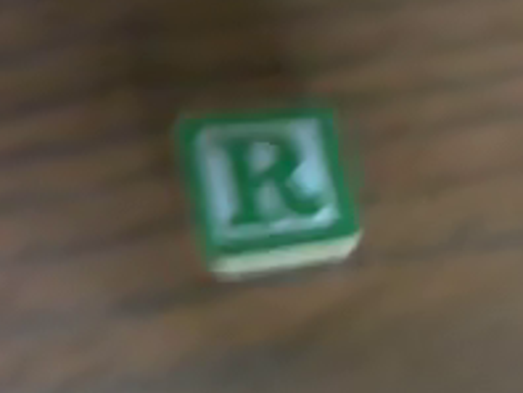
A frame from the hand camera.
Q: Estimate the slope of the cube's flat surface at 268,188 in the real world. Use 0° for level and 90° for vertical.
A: 1 degree.
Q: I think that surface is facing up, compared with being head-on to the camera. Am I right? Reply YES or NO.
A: YES
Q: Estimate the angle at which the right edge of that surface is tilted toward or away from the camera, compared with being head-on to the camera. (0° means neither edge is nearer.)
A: 3 degrees toward.
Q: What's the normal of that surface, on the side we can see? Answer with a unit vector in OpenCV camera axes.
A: (-0.05, -0.18, -0.98)
